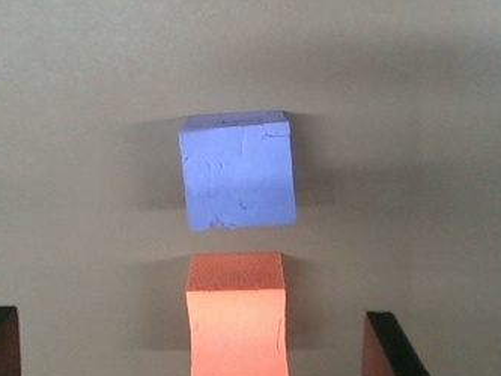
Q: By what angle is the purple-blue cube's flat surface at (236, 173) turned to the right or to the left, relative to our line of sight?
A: 3 degrees to the right
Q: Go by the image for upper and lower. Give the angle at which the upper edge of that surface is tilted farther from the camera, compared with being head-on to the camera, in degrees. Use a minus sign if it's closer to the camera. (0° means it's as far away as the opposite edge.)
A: -14
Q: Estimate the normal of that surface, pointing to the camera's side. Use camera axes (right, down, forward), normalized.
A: [0.07, 0.27, -0.96]
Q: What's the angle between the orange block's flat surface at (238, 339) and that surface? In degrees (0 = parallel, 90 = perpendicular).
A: 3 degrees
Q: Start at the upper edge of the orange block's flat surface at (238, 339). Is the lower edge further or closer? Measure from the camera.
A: further
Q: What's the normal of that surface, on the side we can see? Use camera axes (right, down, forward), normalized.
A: [0.02, 0.25, -0.97]
